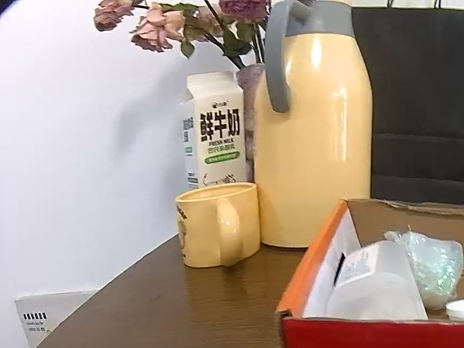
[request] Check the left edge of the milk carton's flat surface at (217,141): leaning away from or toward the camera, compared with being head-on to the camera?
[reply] Toward the camera
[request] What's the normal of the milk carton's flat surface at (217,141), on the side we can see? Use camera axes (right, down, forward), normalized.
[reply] x=0.33, y=0.03, z=-0.94
